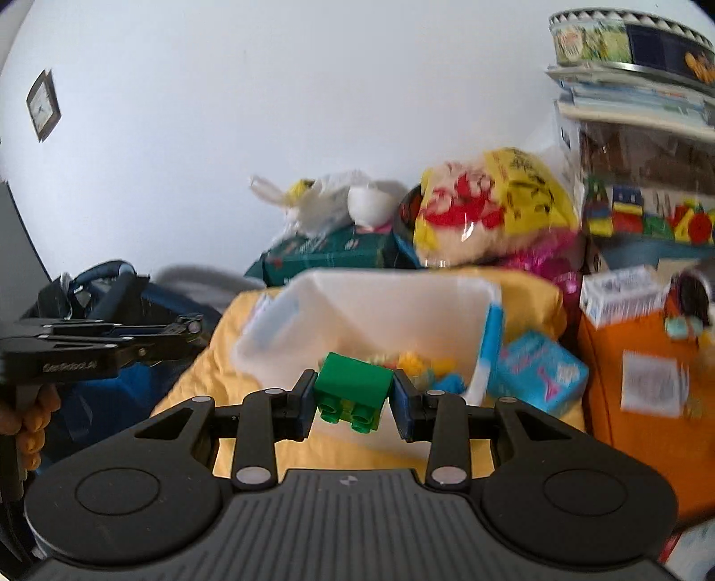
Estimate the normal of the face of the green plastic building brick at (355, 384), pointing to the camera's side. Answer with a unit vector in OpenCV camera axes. x=0.06, y=-0.62, z=-0.79
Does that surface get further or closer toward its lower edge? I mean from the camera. Closer.
